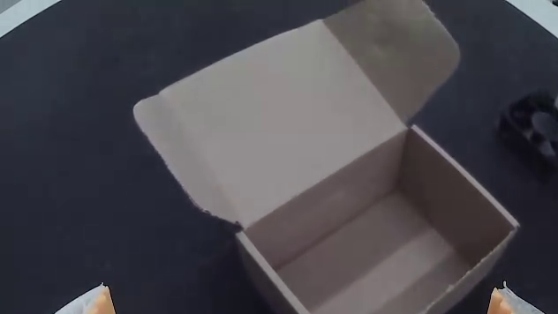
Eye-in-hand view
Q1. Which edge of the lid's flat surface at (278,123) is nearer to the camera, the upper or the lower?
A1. lower

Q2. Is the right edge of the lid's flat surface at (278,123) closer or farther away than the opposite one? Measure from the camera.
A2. farther away

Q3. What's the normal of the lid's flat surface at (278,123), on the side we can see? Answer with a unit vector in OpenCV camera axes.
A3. (0.18, -0.37, -0.91)

